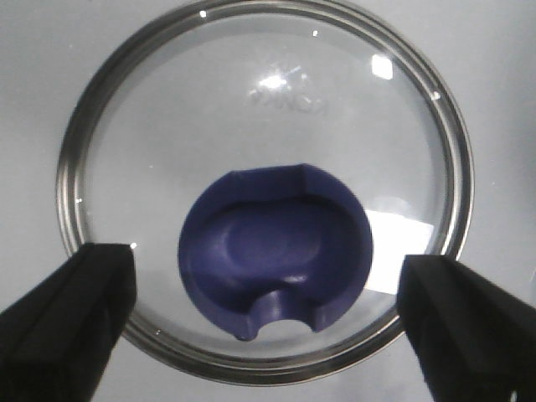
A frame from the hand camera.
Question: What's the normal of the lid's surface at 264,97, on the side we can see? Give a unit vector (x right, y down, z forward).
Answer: (0.04, 0.27, -0.96)

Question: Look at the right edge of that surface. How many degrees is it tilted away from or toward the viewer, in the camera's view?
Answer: 2° away.

